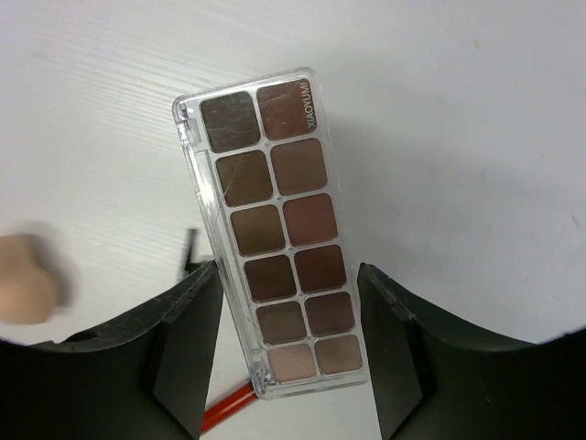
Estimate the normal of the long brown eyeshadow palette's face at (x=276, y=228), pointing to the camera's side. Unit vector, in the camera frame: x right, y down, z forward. x=0.02, y=0.23, z=-0.97
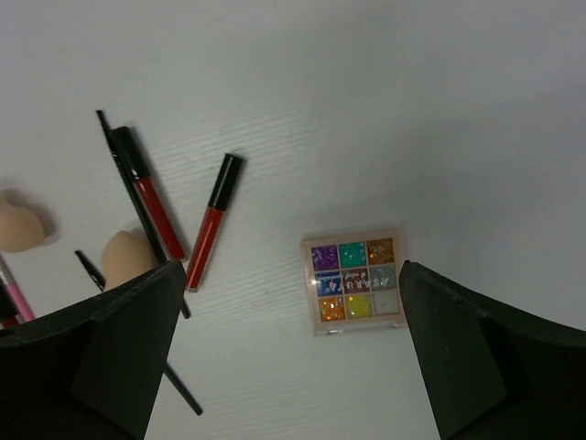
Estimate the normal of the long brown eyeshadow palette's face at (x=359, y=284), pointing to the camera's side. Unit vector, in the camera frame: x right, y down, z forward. x=-0.10, y=0.18, z=-0.98
